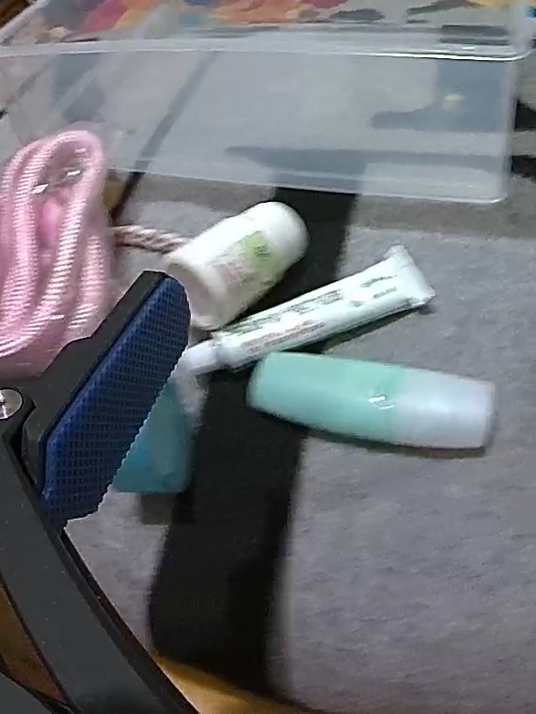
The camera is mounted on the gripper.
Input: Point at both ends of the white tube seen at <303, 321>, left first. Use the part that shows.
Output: <180, 365> and <425, 272>
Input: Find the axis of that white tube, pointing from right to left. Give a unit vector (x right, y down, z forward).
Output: (-0.93, 0.37, -0.02)
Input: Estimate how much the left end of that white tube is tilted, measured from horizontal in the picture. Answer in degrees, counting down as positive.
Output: 21
